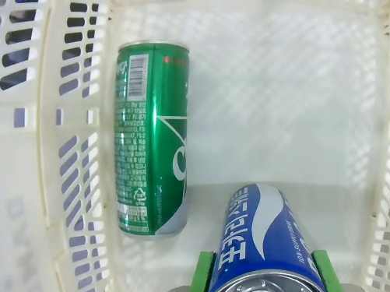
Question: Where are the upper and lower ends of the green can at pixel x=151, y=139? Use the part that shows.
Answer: x=154, y=40 and x=156, y=237

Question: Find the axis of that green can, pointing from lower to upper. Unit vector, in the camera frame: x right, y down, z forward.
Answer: [0.00, -0.99, -0.10]

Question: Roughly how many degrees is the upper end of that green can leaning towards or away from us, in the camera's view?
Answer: towards us by 5°

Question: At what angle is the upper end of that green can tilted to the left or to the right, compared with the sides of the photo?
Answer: 0°

